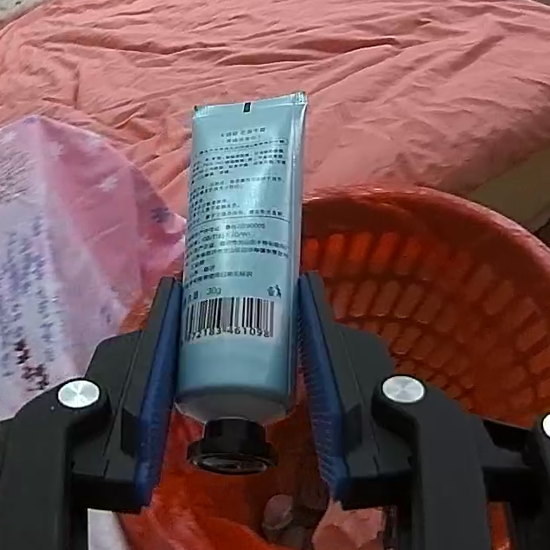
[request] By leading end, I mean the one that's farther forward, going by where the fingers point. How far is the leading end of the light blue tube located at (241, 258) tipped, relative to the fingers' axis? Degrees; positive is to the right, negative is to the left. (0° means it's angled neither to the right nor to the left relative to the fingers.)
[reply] 3
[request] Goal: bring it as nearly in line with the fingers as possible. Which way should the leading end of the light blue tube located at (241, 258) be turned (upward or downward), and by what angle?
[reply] turn it down by 34 deg
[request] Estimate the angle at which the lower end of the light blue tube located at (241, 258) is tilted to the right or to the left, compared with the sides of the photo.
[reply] left by 3 deg
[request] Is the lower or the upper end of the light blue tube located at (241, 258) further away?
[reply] upper
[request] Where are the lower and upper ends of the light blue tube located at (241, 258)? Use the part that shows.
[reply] (233, 426) and (249, 89)
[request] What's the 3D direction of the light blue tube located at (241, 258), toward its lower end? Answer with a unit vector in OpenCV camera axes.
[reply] (0.00, 0.88, -0.48)
